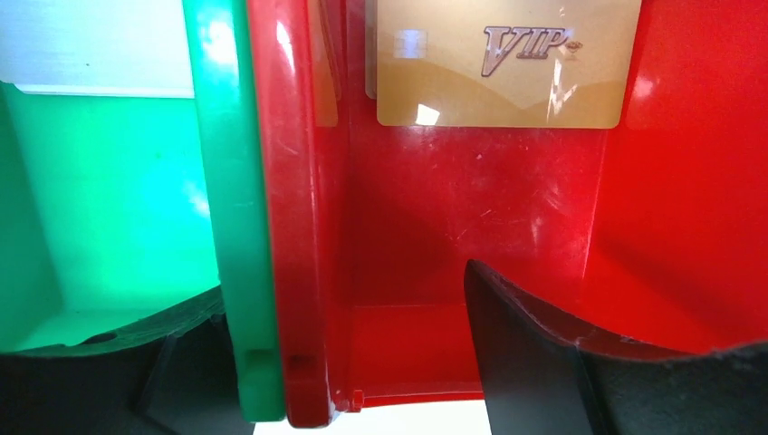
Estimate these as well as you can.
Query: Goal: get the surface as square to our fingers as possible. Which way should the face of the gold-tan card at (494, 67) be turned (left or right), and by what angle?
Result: turn it left by 6 degrees
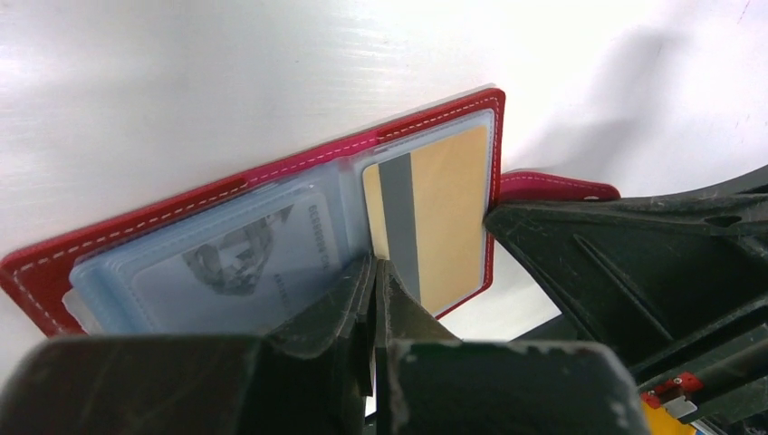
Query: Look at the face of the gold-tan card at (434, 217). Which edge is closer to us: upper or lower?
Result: the upper edge
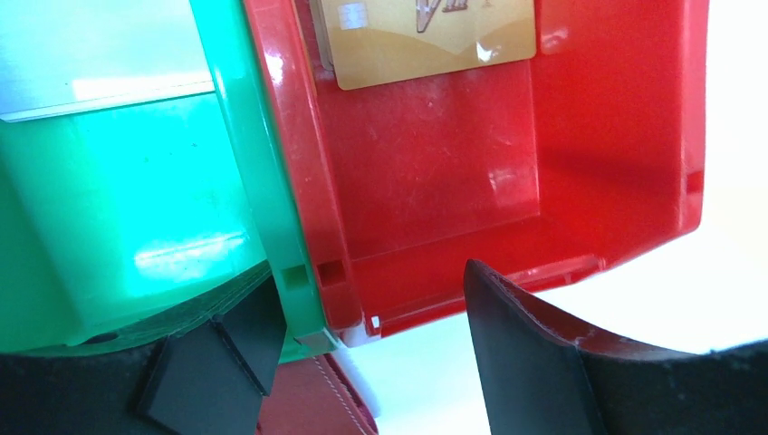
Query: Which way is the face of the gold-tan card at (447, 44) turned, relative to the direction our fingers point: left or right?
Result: right
